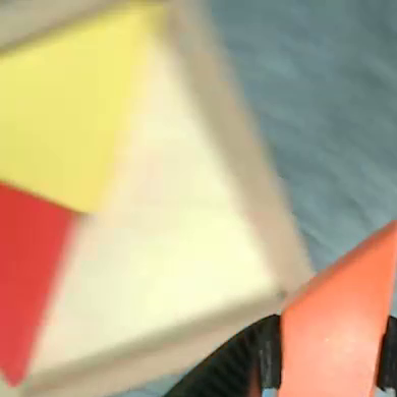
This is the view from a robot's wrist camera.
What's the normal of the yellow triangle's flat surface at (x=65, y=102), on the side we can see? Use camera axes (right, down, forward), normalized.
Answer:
(-0.15, 0.17, -0.97)
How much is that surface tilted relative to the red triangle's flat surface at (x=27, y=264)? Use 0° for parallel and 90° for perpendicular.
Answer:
1°
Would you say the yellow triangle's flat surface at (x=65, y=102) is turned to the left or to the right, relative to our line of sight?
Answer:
left
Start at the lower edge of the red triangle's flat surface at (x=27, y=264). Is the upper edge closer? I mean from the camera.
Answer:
yes
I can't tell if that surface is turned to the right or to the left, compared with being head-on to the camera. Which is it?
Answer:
left
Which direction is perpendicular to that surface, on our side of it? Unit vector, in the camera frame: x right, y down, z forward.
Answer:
(-0.16, 0.18, -0.97)
